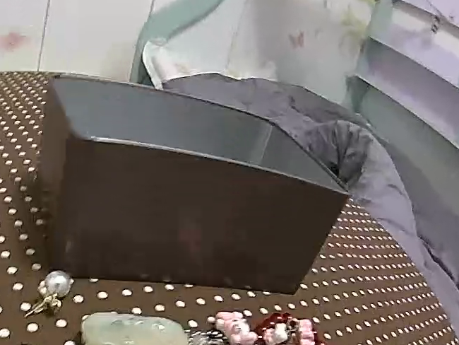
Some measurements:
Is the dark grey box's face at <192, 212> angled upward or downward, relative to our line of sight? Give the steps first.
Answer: Normal (right, down, forward): [0.40, 0.46, -0.79]
Result: Down
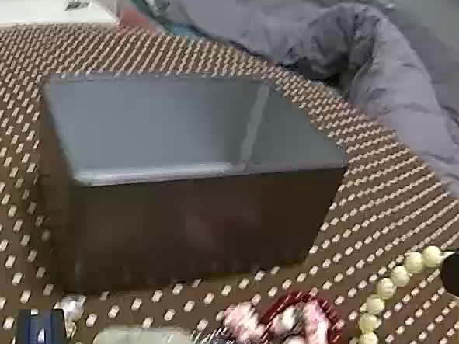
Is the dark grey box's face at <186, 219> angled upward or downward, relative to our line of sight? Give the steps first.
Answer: Normal (right, down, forward): [0.44, 0.57, -0.69]
Result: Down
